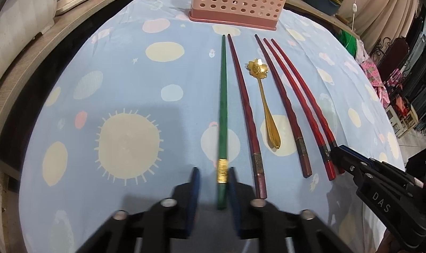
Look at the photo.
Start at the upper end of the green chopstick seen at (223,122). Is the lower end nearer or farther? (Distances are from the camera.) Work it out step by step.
Ends: lower (220,210); upper (223,34)
Axis, upper to lower (right, down, forward): (-0.05, 0.86, -0.50)
Result: Nearer
